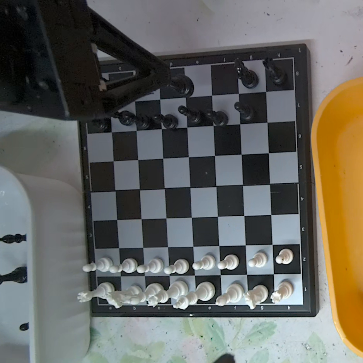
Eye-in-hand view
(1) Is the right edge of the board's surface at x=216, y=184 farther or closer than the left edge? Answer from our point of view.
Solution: closer
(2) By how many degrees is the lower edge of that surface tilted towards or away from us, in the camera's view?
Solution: 5° towards us
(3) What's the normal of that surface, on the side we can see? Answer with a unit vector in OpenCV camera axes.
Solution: x=-0.63, y=-0.07, z=-0.77
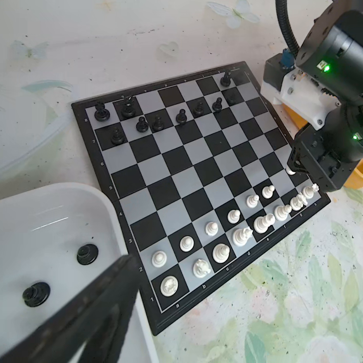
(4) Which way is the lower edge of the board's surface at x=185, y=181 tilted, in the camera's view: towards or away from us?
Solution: towards us
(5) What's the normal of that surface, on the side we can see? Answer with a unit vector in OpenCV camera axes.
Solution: x=0.07, y=-0.33, z=-0.94
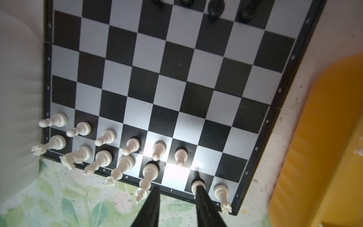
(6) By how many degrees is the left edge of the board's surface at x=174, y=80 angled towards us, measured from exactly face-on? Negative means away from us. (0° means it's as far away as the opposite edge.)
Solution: -6
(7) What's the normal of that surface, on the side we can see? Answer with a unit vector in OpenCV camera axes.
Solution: x=-0.05, y=0.16, z=-0.99
